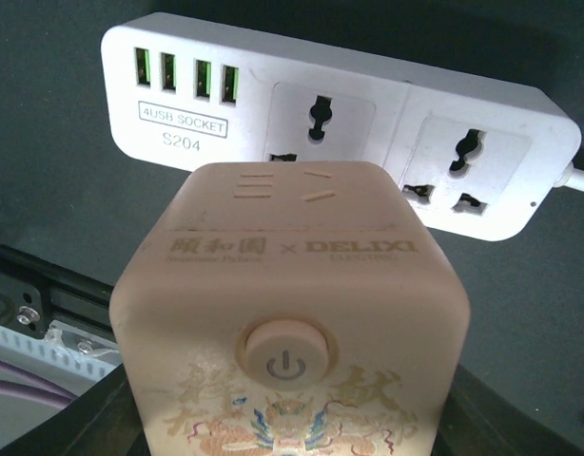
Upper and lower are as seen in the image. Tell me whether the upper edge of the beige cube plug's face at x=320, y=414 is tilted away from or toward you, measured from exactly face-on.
toward me
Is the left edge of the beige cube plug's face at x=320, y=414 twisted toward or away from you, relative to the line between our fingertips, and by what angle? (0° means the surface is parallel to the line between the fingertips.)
0°
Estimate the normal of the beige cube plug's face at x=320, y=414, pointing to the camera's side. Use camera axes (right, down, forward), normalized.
[0.02, 0.43, -0.90]
